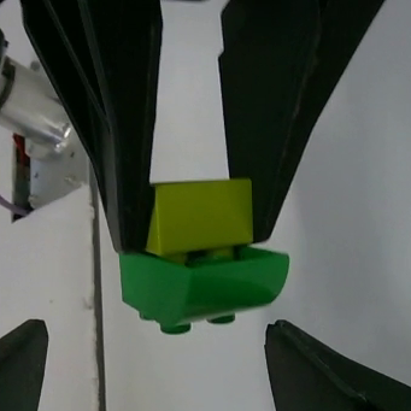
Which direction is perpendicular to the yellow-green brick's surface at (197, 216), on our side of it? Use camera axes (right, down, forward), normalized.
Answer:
x=0.51, y=0.03, z=-0.86
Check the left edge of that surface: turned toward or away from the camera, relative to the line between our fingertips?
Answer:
Toward the camera.
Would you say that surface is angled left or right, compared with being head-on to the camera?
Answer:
Right.
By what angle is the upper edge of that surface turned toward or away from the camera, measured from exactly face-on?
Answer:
3° toward the camera.
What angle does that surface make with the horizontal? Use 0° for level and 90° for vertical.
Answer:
67°.
